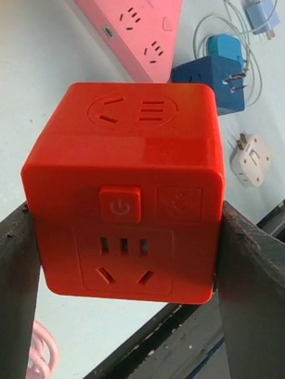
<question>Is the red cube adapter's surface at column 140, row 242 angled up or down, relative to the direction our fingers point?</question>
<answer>Up.</answer>
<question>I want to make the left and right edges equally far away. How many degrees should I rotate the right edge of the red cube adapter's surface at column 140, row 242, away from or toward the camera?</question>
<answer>Turn it 7° away from the camera.</answer>
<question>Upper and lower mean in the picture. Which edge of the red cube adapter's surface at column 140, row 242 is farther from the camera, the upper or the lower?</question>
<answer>Lower.</answer>
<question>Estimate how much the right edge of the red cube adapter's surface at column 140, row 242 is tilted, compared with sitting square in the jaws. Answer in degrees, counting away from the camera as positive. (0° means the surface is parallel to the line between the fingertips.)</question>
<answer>-5</answer>
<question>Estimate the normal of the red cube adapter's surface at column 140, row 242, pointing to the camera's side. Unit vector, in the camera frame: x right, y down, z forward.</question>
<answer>[-0.08, 0.59, -0.81]</answer>
